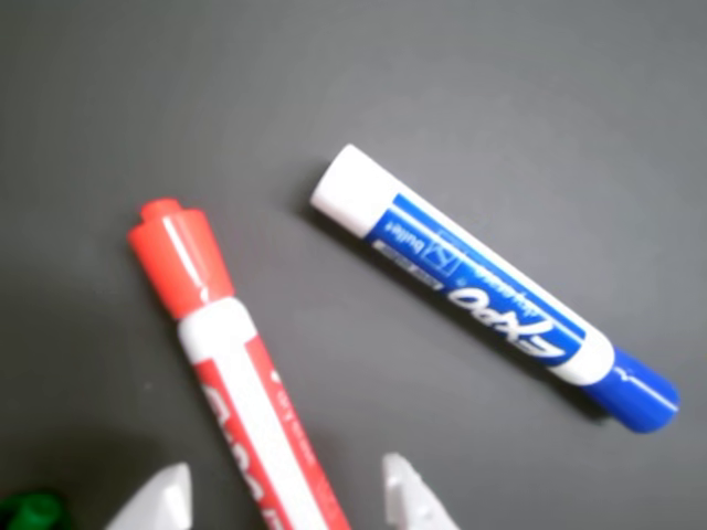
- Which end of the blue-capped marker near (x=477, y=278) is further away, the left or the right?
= right
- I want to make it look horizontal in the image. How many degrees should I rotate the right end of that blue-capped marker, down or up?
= turn it 36° up
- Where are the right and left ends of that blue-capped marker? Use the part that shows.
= (x=669, y=420) and (x=328, y=169)
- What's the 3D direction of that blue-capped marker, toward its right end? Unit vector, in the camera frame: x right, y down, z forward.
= [0.81, 0.57, 0.10]
